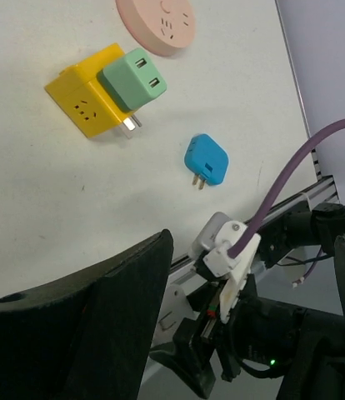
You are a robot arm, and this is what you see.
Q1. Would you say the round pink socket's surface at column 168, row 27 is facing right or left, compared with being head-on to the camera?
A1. Right

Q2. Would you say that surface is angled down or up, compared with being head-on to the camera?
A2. Up

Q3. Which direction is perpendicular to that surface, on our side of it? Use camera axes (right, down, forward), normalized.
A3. x=0.64, y=-0.12, z=-0.76

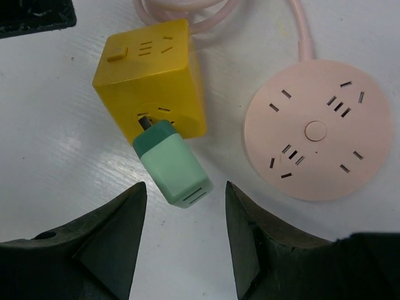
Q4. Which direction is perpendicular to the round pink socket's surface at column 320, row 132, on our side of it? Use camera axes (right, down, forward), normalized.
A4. x=-0.13, y=0.05, z=-0.99

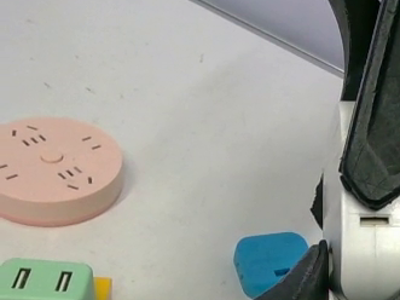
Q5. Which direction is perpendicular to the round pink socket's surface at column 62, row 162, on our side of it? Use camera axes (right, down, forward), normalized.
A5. x=0.13, y=-0.74, z=-0.66

